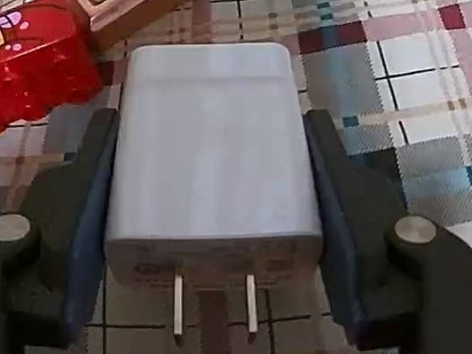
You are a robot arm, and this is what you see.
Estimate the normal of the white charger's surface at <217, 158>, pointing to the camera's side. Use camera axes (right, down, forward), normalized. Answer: x=0.03, y=-0.57, z=-0.82
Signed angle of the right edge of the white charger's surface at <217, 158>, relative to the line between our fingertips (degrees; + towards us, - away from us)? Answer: 0
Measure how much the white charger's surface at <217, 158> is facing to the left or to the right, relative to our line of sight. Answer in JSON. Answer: {"direction": "right", "degrees": 1}
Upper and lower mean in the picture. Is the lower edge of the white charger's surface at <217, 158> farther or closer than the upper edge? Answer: closer
